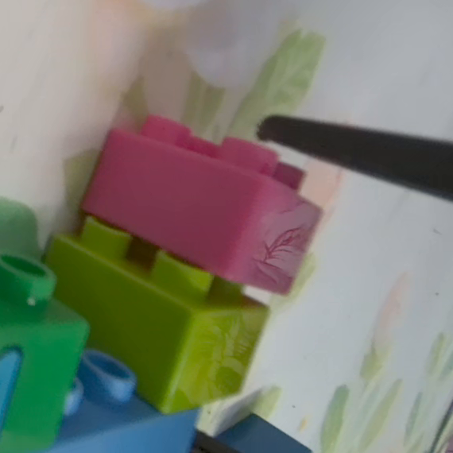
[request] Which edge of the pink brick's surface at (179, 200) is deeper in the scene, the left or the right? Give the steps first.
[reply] Normal (right, down, forward): (-0.28, -0.06, -0.96)
Result: the left edge
